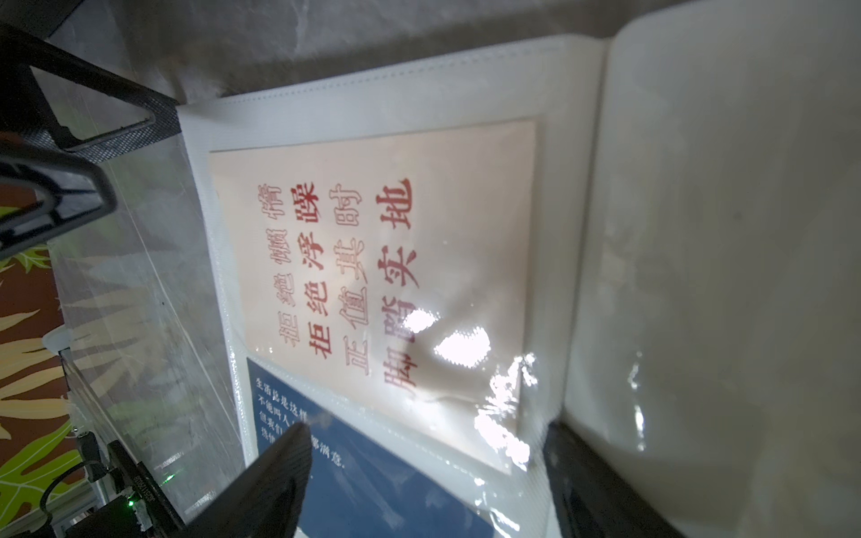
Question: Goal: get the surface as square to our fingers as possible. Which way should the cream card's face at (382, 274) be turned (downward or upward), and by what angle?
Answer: Turn it down by 10°

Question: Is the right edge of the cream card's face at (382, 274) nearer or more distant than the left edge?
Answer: Nearer

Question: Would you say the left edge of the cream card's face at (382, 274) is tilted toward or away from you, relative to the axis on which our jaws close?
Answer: Away

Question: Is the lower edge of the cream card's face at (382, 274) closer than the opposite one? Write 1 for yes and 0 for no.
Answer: 0

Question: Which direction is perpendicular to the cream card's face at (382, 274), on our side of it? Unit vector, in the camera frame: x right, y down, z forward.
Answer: (-0.47, 0.25, -0.85)

